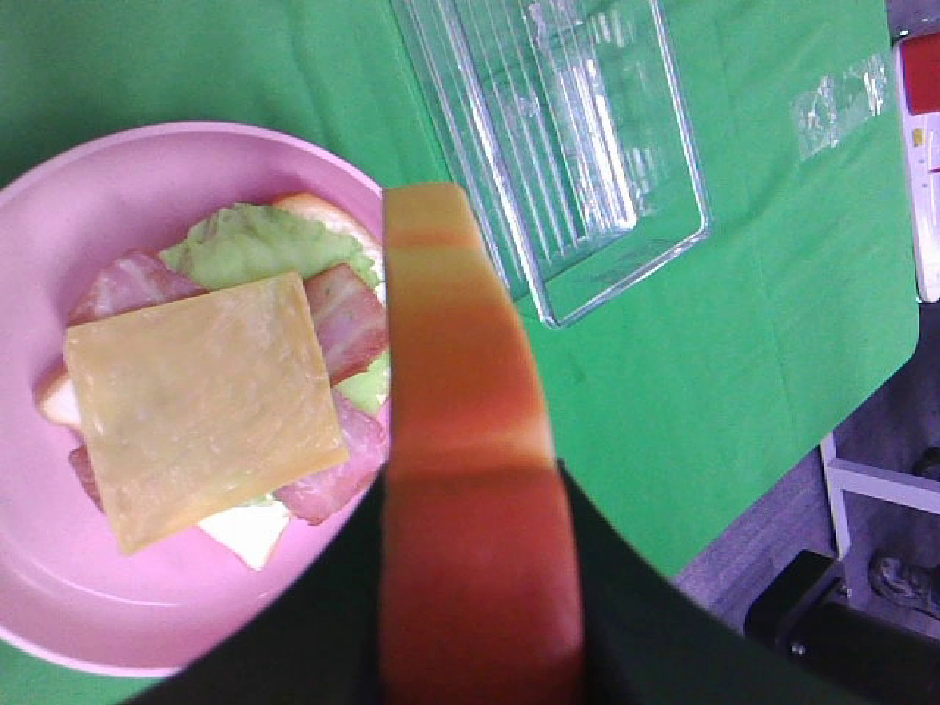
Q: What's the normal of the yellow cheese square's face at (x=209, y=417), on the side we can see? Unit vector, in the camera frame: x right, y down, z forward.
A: [0.53, 0.04, -0.85]
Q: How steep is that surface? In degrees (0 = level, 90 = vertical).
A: 6°
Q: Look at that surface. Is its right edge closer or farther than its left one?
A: farther
